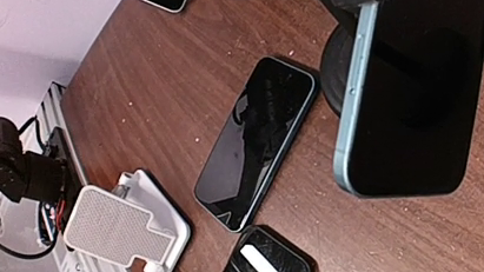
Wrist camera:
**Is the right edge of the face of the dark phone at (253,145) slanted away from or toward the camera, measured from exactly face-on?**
toward

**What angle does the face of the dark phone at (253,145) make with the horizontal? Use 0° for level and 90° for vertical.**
2 deg

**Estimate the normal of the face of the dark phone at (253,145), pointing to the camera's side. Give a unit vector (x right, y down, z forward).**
x=-0.64, y=-0.24, z=-0.73

